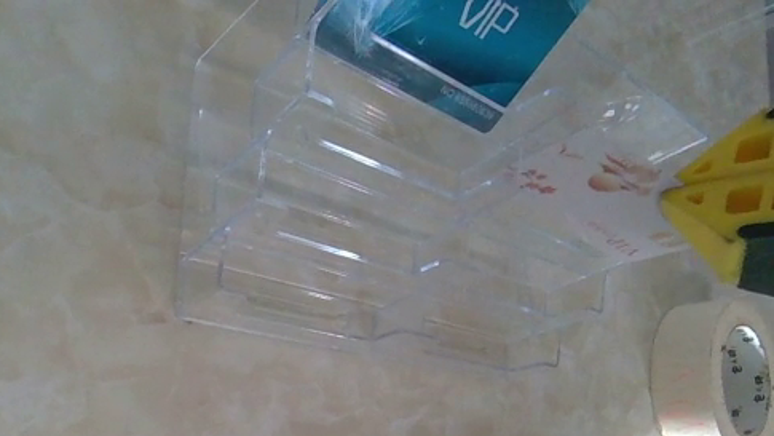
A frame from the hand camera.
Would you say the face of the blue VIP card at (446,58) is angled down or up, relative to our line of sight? Down.
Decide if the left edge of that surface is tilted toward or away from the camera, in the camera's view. Toward.
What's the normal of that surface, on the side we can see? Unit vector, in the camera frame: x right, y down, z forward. [0.40, 0.55, -0.74]
